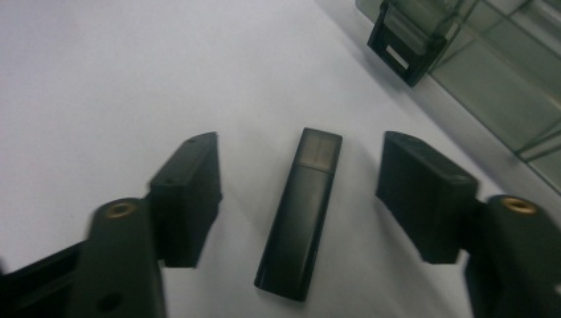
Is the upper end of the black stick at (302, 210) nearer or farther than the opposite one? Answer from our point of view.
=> Farther.
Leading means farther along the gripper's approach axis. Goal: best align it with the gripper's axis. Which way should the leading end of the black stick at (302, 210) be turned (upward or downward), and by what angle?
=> Turn it down by 55 degrees.
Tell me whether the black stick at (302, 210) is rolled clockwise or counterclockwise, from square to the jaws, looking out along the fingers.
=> CW.
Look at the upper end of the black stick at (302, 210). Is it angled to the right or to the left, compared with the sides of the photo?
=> Right.
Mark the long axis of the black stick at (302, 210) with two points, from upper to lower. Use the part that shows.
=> (322, 131) and (279, 295)
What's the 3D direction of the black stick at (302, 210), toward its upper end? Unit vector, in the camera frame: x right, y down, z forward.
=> [0.27, -0.92, 0.28]
